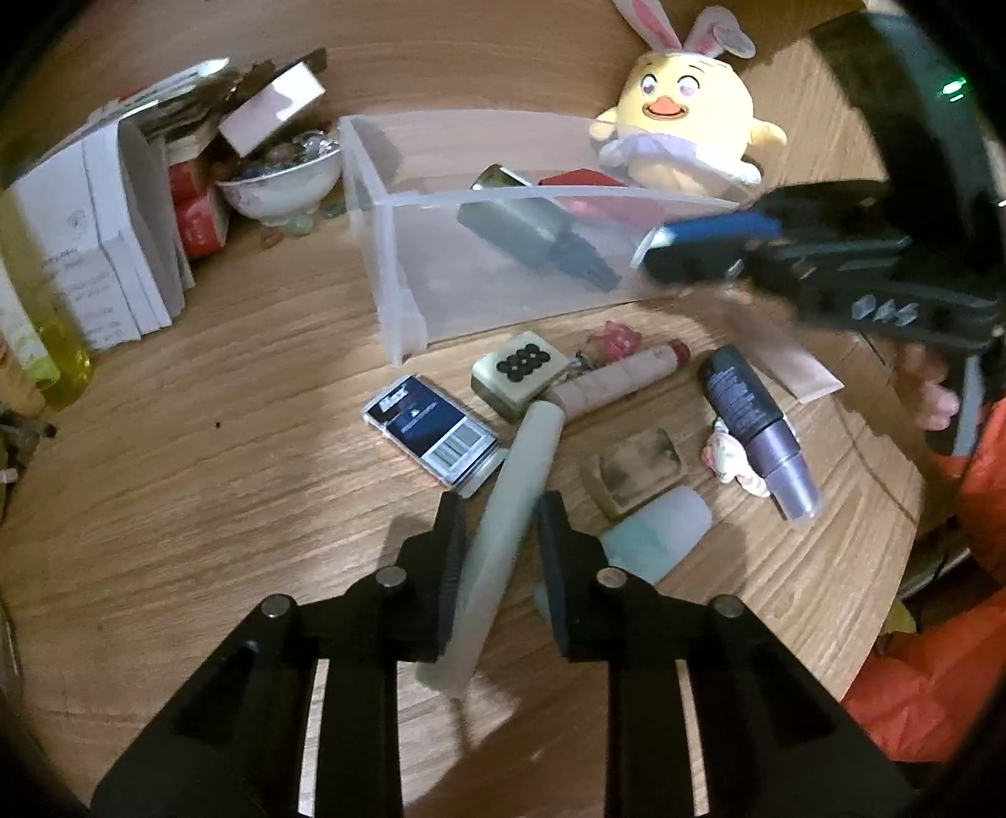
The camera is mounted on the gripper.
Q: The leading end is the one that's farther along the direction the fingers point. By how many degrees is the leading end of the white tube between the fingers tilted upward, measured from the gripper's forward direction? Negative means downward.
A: 36
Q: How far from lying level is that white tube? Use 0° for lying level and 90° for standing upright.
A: 1°
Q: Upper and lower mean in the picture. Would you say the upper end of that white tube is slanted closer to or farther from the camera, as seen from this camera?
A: farther
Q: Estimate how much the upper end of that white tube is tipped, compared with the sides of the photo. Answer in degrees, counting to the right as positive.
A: 19
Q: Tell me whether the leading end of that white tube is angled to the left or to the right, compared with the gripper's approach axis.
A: right
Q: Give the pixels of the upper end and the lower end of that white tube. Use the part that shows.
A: (546, 402) and (443, 694)
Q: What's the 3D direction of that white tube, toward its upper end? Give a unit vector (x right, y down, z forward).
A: x=0.30, y=-0.74, z=0.60
